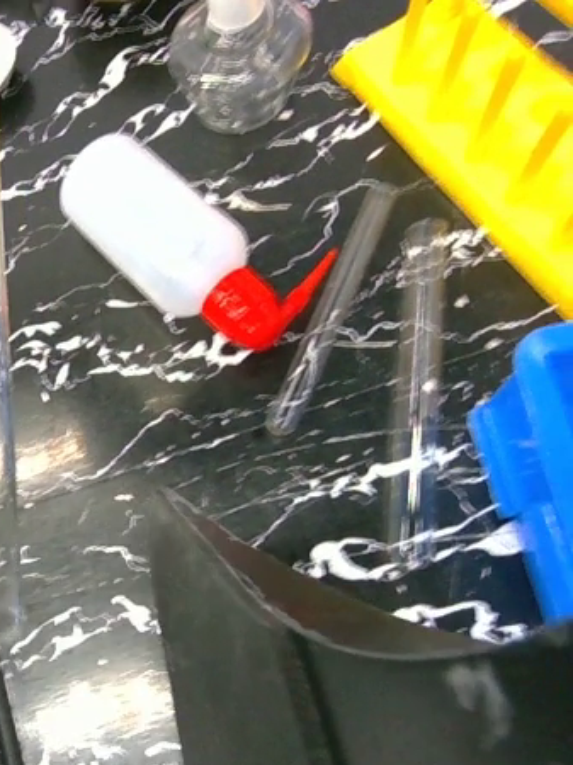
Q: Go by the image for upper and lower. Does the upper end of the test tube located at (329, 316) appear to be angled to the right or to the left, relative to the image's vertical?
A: right
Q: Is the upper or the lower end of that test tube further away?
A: upper
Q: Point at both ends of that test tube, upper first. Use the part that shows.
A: (387, 184) and (276, 435)
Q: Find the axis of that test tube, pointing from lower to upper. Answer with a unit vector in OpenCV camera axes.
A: [0.37, -0.89, 0.26]
